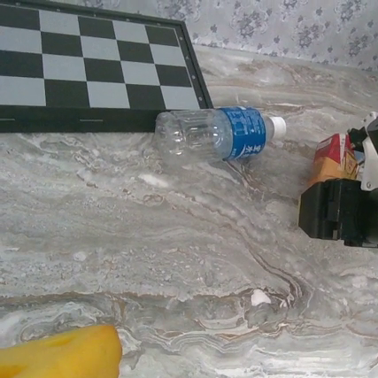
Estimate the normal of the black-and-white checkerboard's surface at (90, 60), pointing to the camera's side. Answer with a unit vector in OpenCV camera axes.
[0.14, -0.56, -0.81]
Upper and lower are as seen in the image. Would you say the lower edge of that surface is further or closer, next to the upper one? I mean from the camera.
closer
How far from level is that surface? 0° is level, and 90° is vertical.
0 deg
